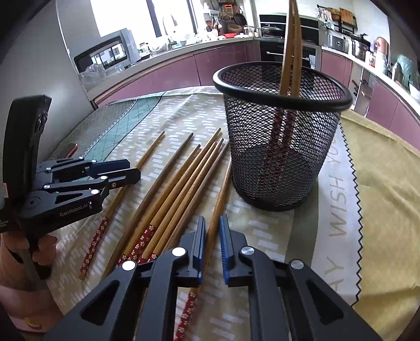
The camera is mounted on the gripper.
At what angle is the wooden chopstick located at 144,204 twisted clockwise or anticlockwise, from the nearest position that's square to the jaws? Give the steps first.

Ends: upper 193,133; lower 104,279
Axis, lower to upper (right, down, forward): (0.37, -0.73, 0.57)
Fingers: (0.00, -0.19, 0.98)
Result: Clockwise by 31 degrees

